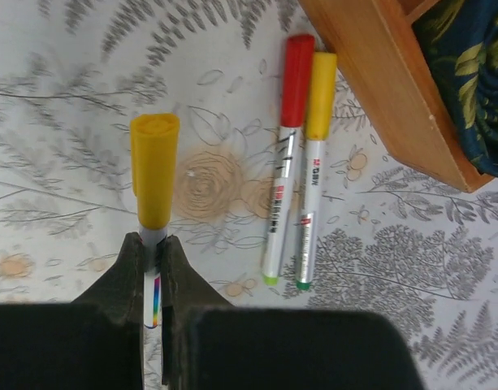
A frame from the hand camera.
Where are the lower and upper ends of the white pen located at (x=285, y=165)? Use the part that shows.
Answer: (x=269, y=284) and (x=303, y=34)
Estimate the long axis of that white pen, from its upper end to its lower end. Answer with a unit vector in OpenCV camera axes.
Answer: (-0.08, 0.90, 0.42)
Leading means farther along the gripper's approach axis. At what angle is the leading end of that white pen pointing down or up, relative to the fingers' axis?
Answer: Up by 65°
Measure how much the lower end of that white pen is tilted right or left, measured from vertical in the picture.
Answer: Left by 8°
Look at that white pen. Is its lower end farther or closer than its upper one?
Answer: Farther
